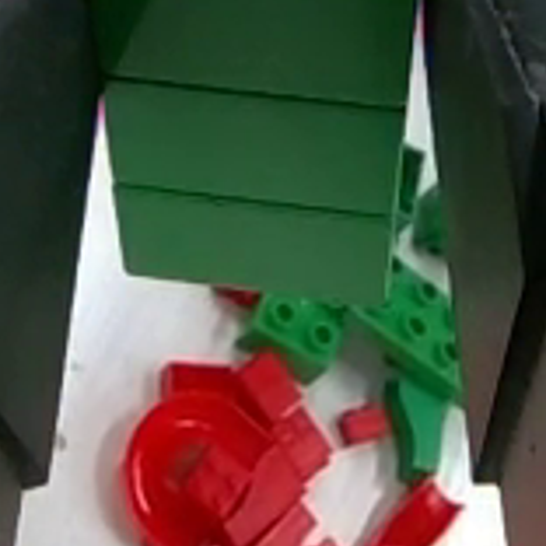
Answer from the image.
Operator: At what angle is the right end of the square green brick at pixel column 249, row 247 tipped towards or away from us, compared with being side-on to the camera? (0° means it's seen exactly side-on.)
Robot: 0 degrees.
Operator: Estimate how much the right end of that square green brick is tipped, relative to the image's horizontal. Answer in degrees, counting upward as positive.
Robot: -7
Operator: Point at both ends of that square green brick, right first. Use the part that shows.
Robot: column 389, row 263 and column 110, row 230
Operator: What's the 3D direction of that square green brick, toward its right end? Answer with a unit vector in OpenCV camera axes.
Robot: (0.99, 0.11, 0.03)
